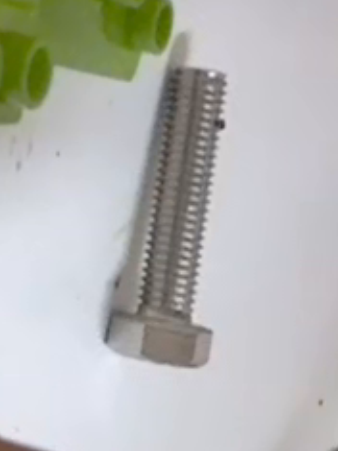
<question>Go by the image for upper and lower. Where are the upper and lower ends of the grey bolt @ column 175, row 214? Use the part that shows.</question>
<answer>column 197, row 65 and column 153, row 363</answer>
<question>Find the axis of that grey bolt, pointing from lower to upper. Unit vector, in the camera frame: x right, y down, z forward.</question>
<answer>x=0.16, y=-0.99, z=0.03</answer>
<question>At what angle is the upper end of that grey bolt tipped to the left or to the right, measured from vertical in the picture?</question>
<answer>9° to the right.</answer>
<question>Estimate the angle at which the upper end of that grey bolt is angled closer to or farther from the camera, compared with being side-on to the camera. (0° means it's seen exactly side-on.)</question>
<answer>2° farther from the camera.</answer>
